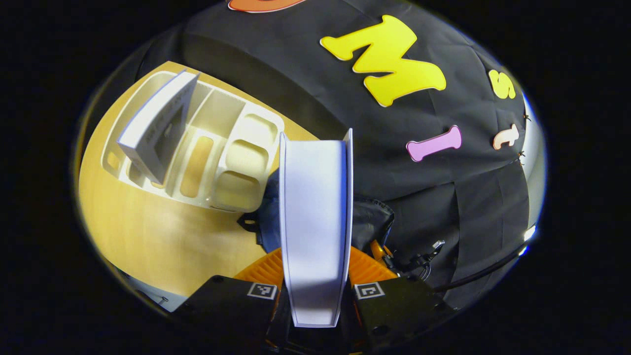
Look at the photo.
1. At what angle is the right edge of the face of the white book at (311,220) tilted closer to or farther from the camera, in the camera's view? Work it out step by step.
Normal (right, down, forward): (0.03, -0.07, -1.00)
Result: 0°.
